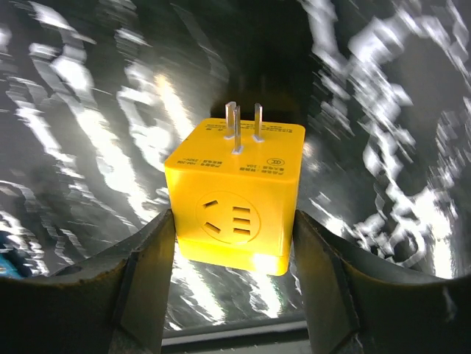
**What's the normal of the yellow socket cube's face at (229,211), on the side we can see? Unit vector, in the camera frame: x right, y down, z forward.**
[-0.26, 0.48, -0.84]

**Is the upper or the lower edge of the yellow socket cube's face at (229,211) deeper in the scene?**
the lower edge

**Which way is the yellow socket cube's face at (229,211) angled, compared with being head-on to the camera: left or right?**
left

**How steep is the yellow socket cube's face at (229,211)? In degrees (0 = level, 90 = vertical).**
9°

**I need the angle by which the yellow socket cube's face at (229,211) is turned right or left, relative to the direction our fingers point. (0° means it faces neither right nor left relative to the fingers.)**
left by 15°

